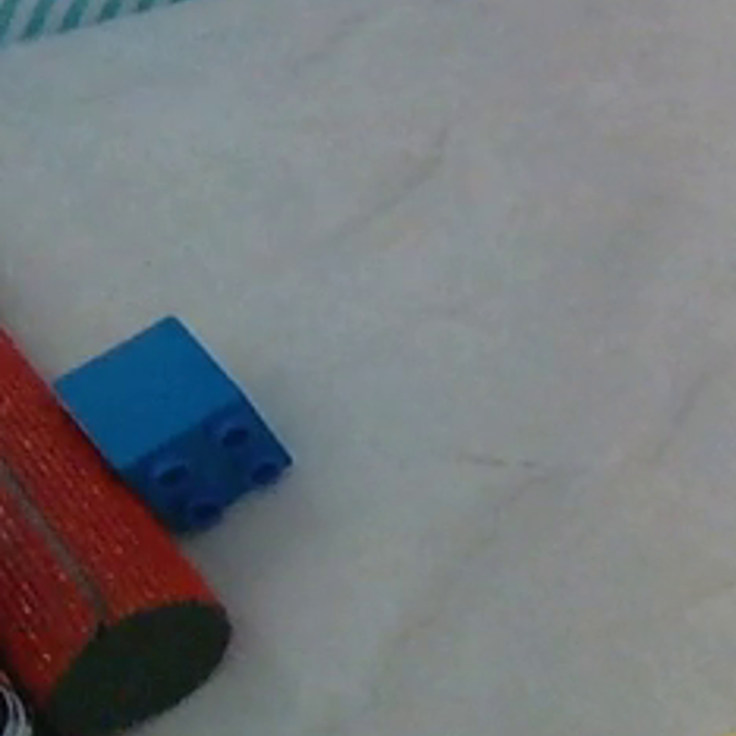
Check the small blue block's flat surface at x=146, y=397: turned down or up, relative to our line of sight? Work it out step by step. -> Normal (right, down, forward): (-0.32, -0.60, -0.74)
Result: up
